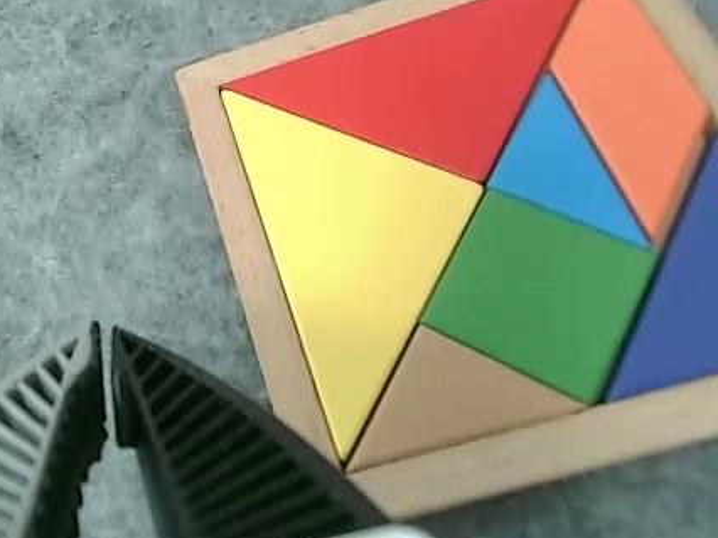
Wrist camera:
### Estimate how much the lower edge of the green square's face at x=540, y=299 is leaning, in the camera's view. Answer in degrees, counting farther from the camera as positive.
-20

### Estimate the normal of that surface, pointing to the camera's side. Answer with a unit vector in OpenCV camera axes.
x=0.01, y=-0.37, z=-0.93

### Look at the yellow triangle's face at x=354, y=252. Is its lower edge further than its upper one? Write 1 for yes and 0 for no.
0

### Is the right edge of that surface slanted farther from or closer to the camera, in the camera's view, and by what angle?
Closer by 1 degree.

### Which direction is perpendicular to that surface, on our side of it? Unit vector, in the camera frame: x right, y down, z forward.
x=-0.01, y=-0.36, z=-0.93

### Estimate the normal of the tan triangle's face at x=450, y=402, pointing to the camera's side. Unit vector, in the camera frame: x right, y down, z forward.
x=0.00, y=-0.35, z=-0.94

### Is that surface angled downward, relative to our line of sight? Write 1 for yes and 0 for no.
0

